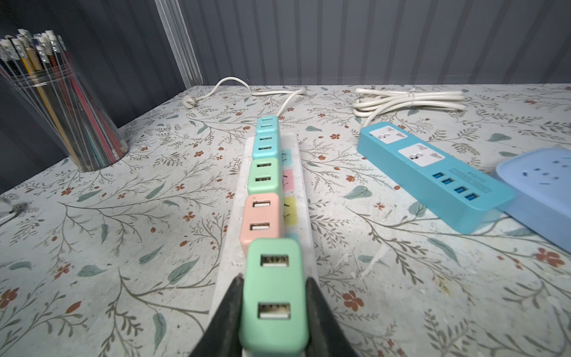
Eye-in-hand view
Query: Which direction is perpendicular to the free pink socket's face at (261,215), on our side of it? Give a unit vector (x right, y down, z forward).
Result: x=-0.09, y=-0.73, z=-0.68
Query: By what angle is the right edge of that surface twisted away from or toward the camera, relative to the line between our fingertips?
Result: toward the camera by 7°
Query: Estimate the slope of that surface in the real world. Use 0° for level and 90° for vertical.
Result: 2°
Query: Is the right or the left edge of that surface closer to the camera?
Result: the right edge
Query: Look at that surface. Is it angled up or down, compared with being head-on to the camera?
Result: up
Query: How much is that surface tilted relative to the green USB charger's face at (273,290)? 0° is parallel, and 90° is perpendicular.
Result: 8°
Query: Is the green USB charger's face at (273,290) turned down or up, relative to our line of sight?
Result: up
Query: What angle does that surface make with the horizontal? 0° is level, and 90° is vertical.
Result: 9°
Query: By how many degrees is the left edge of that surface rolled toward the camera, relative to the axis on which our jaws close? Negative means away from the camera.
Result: -1
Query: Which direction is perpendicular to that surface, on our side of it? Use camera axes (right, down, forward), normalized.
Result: x=0.02, y=-0.68, z=-0.73
